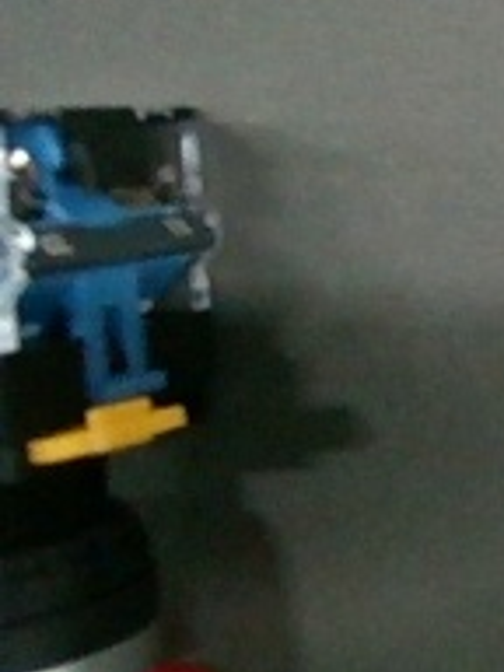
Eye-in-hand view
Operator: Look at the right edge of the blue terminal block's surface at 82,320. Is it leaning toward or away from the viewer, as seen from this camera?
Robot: Away
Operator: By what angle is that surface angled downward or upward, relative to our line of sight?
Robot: Up by 9°
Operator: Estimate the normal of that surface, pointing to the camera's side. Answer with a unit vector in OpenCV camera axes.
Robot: [0.74, -0.11, -0.66]
